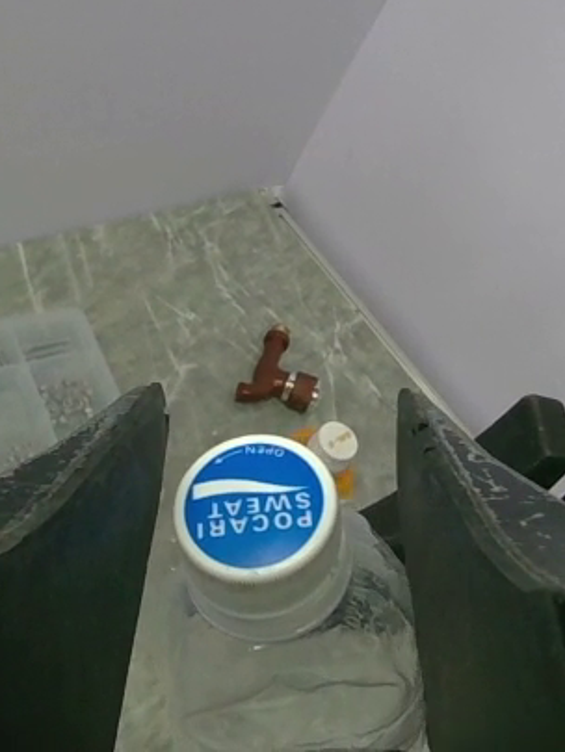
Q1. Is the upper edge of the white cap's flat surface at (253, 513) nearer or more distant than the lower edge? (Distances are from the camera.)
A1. more distant

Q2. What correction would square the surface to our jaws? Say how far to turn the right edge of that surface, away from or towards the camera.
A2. turn it away from the camera by 4 deg

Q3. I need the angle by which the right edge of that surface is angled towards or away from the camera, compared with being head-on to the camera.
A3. towards the camera by 8 deg

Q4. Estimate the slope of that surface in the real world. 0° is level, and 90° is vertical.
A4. 29 deg

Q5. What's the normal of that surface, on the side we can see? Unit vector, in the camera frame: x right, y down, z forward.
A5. (-0.09, -0.55, -0.83)

